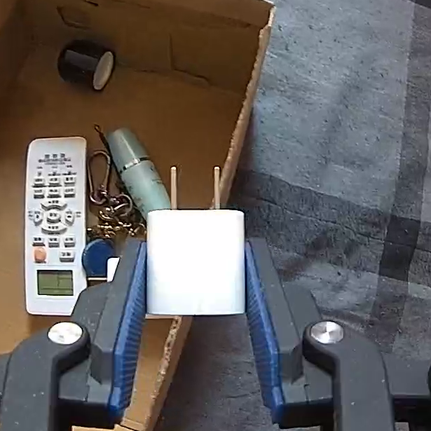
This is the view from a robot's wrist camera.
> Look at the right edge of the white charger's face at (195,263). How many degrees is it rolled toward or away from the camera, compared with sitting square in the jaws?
0 deg
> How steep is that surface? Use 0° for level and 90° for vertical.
2 deg
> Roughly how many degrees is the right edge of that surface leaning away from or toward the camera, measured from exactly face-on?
0 deg
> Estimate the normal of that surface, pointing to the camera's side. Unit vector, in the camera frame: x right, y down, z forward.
(0.05, -0.19, -0.98)
